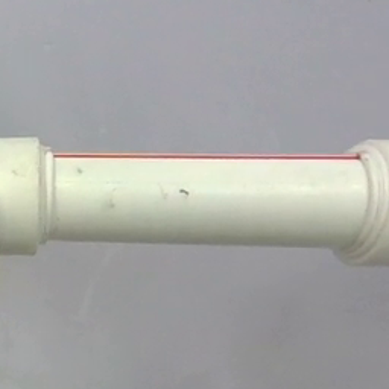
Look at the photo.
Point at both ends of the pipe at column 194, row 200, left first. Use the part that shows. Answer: column 49, row 201 and column 368, row 200
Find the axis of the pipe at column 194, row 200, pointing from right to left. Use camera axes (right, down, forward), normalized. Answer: x=-0.96, y=-0.03, z=-0.27
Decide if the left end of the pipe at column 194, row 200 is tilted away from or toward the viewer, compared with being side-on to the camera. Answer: Toward the viewer
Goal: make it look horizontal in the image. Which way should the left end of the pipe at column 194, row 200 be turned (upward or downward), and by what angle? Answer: 0°
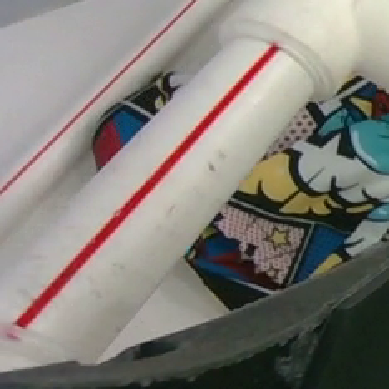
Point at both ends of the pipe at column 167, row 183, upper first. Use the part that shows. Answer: column 278, row 48 and column 29, row 346
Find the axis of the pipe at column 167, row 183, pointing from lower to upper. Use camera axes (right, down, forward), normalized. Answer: x=0.50, y=-0.80, z=0.33
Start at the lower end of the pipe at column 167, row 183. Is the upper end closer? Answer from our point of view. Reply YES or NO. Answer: NO
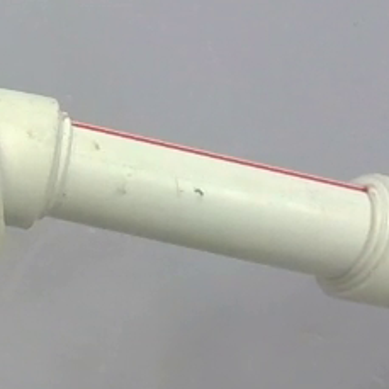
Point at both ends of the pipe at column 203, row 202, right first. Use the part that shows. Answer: column 366, row 241 and column 59, row 168
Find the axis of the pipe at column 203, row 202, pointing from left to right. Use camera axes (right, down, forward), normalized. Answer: x=0.90, y=0.25, z=0.36
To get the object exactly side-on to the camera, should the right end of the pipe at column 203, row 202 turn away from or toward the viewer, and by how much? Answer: Turn it toward the viewer by 22°
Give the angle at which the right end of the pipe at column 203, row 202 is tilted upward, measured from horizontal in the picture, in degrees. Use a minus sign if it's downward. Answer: -13
